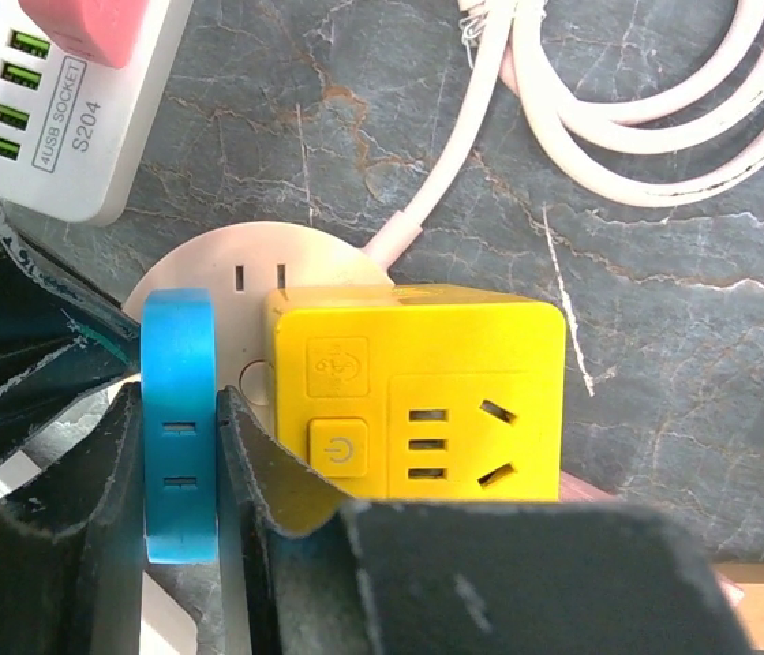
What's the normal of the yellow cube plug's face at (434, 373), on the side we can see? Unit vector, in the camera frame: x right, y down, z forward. (0.28, 0.10, -0.96)
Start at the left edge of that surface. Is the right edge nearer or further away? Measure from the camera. Further away.
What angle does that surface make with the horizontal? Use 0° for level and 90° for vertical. 5 degrees.
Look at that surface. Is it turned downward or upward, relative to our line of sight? Down.
